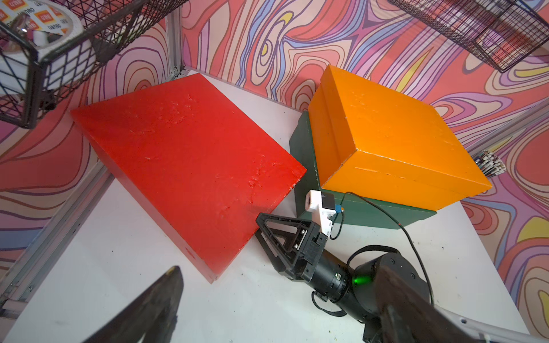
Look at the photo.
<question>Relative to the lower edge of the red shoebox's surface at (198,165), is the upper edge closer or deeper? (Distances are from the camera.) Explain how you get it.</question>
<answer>Normal (right, down, forward): [0.30, -0.54, -0.78]
Result: Deeper.</answer>
